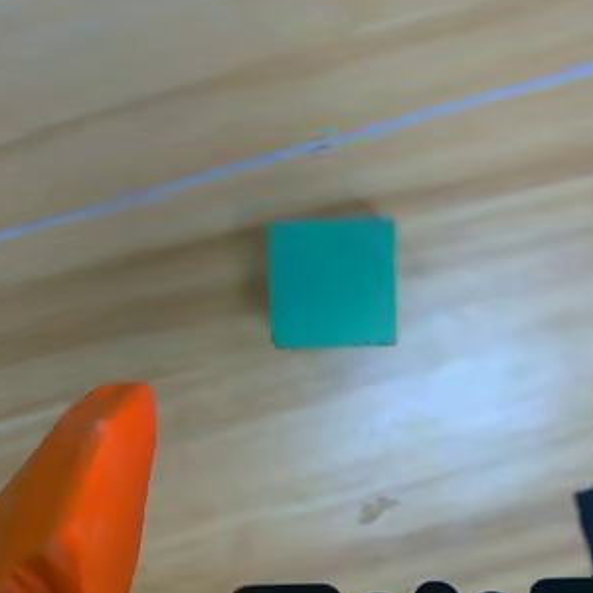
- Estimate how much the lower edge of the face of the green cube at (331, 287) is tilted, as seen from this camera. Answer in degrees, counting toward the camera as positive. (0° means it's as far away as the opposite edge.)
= -3
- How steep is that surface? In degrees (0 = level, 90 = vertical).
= 3°.
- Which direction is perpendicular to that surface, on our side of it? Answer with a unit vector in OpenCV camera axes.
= x=-0.03, y=0.06, z=-1.00
